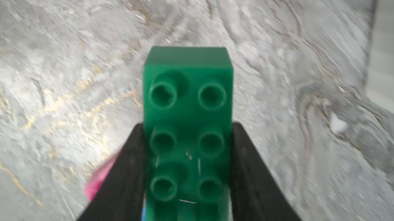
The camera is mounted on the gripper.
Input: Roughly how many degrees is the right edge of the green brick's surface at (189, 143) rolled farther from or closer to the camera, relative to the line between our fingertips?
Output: 1 deg farther from the camera
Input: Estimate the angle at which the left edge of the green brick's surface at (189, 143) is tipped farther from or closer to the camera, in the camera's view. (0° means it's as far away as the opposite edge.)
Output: 0 deg
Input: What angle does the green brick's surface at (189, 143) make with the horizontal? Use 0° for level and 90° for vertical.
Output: 8 deg
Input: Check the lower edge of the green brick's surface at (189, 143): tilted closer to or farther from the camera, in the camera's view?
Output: farther from the camera
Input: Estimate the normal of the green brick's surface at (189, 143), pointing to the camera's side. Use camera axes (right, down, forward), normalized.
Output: x=0.03, y=0.46, z=-0.89
